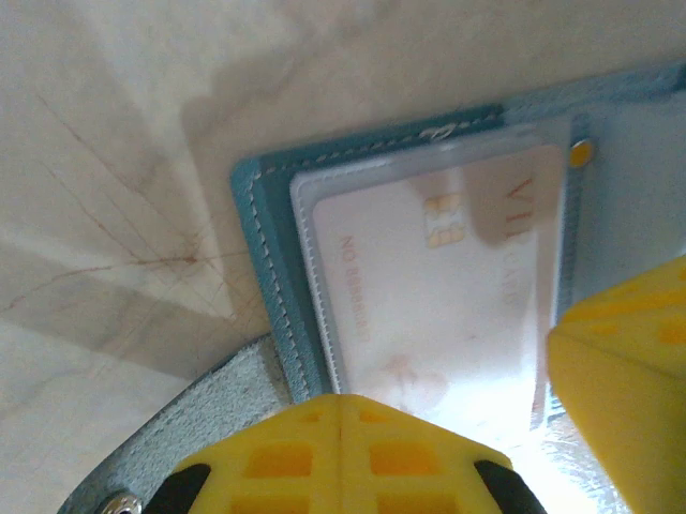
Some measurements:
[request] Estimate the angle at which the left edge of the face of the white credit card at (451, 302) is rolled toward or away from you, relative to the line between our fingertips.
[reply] 13° toward me.
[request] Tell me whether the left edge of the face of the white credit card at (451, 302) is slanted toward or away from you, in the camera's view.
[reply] Toward me.
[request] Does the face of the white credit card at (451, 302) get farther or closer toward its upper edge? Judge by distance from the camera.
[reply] Closer.
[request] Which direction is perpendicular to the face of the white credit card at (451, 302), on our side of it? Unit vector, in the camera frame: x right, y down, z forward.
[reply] (0.24, 0.41, -0.88)
